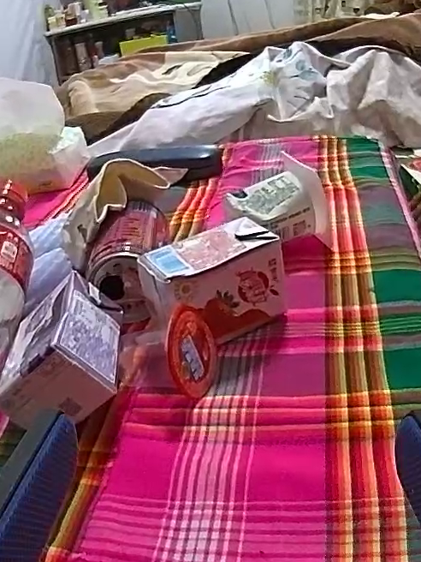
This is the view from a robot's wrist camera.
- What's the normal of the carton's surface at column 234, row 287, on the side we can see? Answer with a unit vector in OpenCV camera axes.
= [0.44, 0.40, -0.80]
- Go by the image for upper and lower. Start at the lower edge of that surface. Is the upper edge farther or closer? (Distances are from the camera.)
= closer
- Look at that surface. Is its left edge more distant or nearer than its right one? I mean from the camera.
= nearer
